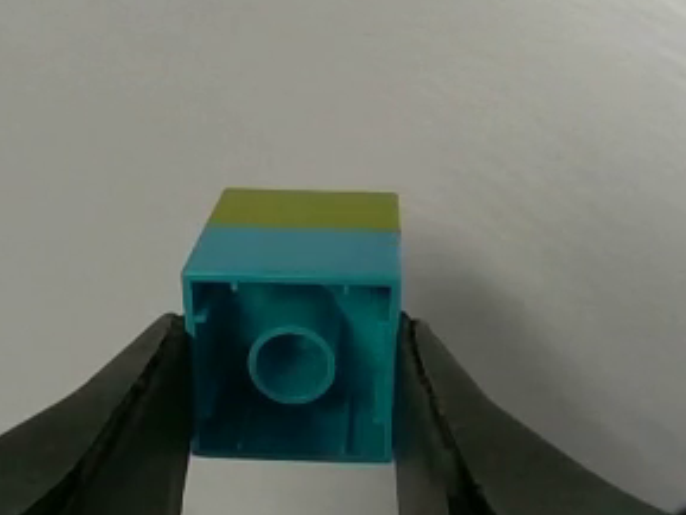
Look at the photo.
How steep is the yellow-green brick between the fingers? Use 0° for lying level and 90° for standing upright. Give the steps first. Ends: left (210, 206); right (400, 212)
Axis, right to left (right, down, forward): x=-1.00, y=-0.03, z=-0.03
Up: x=-0.38, y=0.10, z=-0.92
Result: 24°
